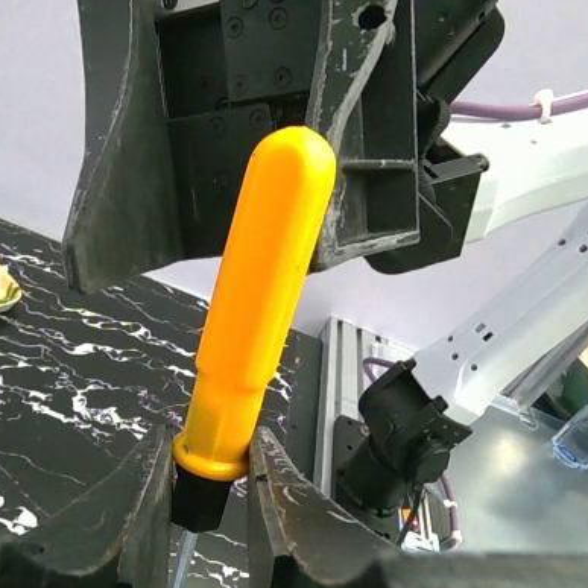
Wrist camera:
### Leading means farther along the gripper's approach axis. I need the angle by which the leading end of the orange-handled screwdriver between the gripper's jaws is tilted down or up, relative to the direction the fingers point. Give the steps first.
Ends: upper [303, 127]; lower [187, 530]
Axis, lower to upper (right, down, forward): [0.28, -0.94, -0.19]
Fingers: [-0.08, -0.68, 0.73]
Result: 61° up

